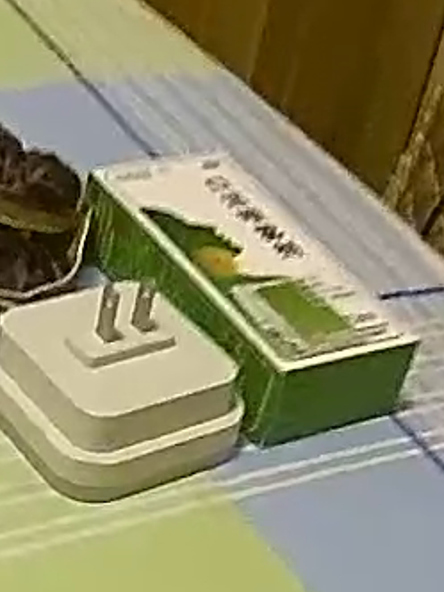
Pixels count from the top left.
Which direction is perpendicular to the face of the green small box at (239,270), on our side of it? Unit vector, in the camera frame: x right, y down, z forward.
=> (0.21, -0.80, -0.56)
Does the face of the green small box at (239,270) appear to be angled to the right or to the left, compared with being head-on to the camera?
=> To the right
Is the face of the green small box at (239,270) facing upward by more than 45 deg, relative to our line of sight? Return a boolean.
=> True
